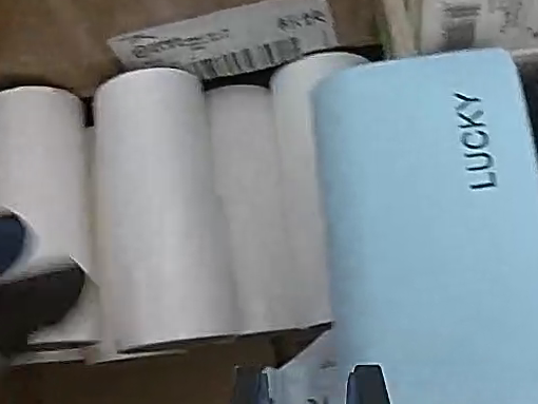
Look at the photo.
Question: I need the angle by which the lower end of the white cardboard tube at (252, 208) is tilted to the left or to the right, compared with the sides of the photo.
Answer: 7° right.

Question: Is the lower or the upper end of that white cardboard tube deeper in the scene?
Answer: Upper.

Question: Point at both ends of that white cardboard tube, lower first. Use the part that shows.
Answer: (269, 331) and (236, 84)

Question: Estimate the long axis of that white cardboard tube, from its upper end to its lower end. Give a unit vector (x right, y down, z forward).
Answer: x=0.13, y=0.97, z=-0.19

